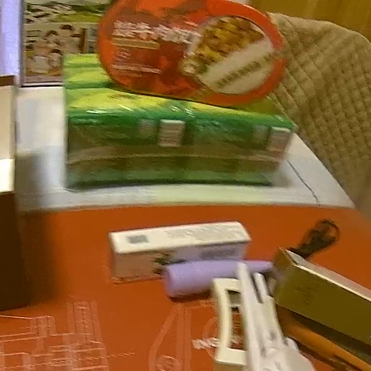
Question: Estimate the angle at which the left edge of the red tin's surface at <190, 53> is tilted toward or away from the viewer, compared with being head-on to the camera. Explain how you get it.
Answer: Normal (right, down, forward): [0.05, 0.32, -0.95]
Result: toward by 4°

